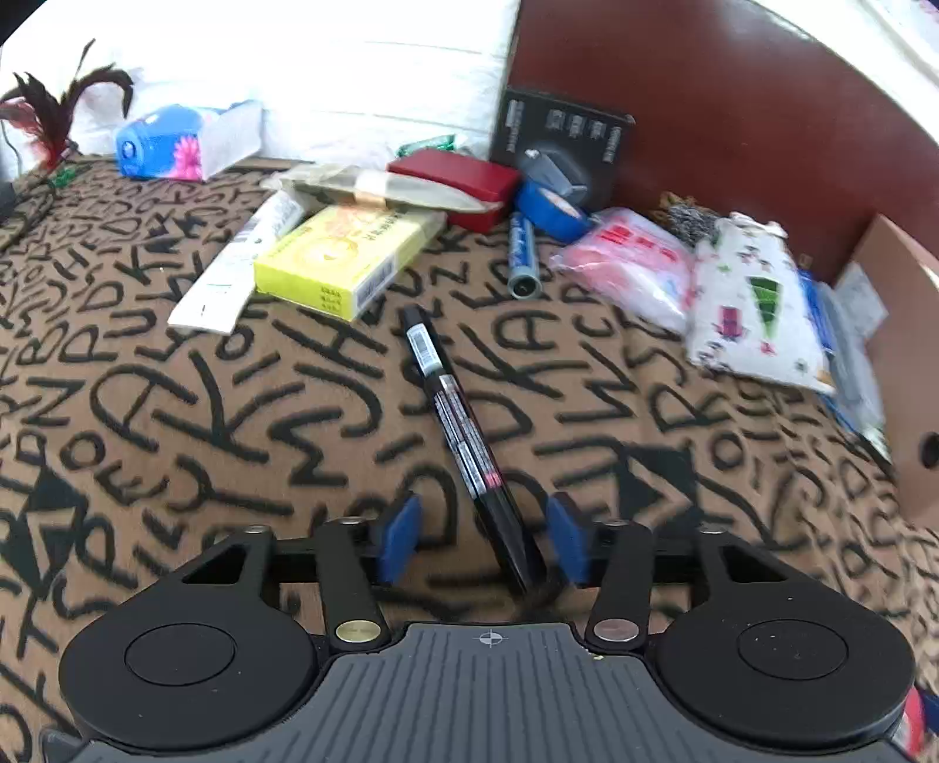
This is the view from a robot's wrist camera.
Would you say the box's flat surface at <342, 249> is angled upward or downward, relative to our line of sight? upward
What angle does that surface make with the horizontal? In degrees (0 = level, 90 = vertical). 1°
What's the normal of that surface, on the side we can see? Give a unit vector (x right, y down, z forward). [0.16, -0.65, -0.74]
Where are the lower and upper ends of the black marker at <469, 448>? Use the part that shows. <532, 590> and <409, 305>
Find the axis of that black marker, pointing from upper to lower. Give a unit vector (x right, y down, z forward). [0.36, 0.77, -0.53]
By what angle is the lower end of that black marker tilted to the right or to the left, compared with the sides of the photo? to the right by 23°
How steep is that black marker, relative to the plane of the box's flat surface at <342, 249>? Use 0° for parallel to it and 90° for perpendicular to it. 3°
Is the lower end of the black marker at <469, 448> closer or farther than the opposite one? closer
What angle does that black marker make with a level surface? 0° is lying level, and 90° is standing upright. 2°
